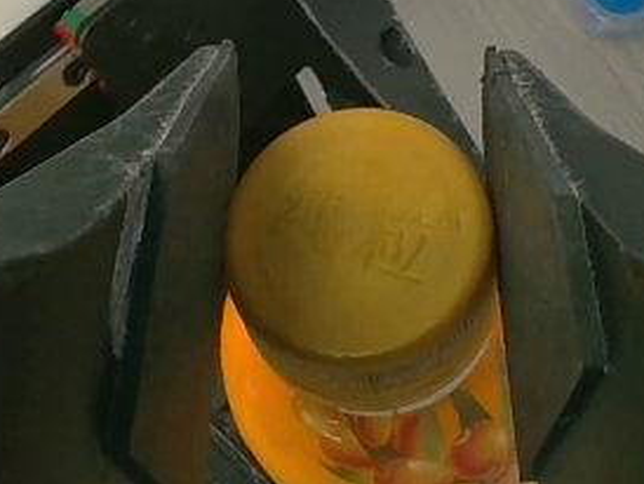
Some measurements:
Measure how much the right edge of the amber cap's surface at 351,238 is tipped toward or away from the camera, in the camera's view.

Toward by 8°.

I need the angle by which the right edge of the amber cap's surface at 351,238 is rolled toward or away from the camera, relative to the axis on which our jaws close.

Toward by 6°.

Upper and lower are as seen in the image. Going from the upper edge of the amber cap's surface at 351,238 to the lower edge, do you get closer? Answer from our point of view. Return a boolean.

True

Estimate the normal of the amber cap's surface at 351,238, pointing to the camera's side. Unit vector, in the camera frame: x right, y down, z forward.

x=-0.15, y=-0.29, z=-0.94

